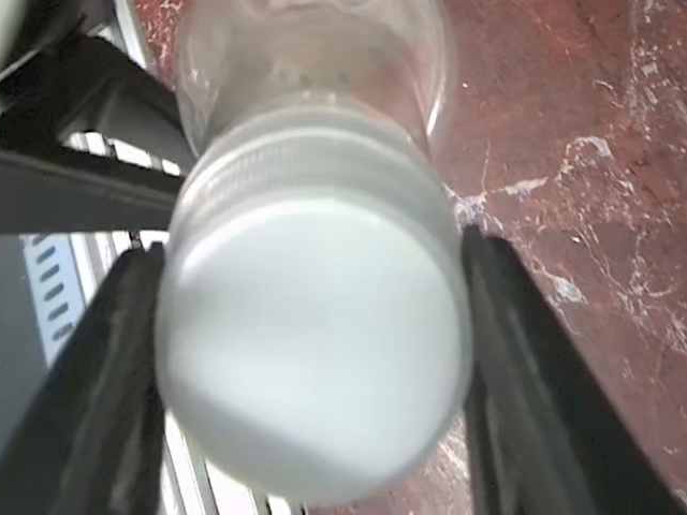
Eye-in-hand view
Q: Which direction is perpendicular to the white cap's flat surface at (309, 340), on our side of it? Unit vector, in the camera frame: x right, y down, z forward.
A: x=0.03, y=0.44, z=-0.90
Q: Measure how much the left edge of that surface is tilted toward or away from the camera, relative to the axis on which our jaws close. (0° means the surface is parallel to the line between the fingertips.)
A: 0 degrees
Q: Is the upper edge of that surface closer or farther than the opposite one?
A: closer
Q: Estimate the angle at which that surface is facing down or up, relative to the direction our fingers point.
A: up by 27 degrees
